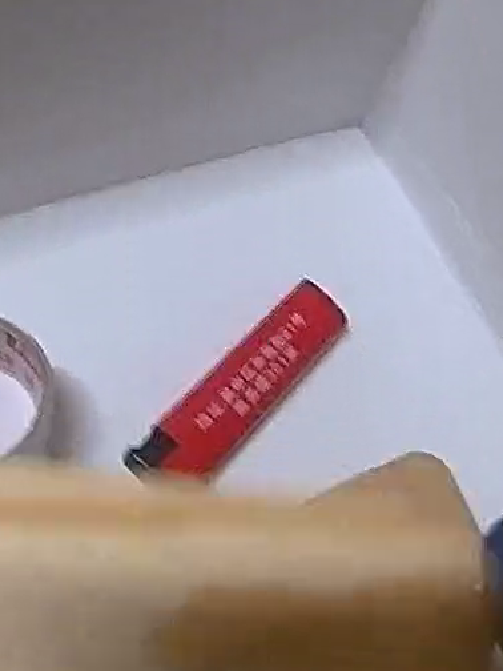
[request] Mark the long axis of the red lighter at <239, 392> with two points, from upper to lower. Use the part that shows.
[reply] <332, 298> and <145, 486>
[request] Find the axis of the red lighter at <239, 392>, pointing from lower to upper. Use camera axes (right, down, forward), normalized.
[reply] (0.63, -0.61, 0.48)
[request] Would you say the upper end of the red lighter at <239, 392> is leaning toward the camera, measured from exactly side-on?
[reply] no
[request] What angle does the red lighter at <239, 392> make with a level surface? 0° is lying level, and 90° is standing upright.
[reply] 1°
